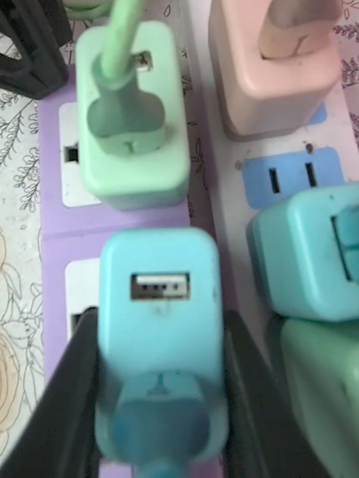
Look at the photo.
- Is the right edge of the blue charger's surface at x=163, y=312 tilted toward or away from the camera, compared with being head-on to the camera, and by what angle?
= toward by 2 degrees
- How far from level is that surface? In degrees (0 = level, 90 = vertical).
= 3 degrees
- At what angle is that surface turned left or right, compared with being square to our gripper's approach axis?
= left by 4 degrees
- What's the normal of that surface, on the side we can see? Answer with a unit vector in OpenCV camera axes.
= [0.00, 0.03, -1.00]
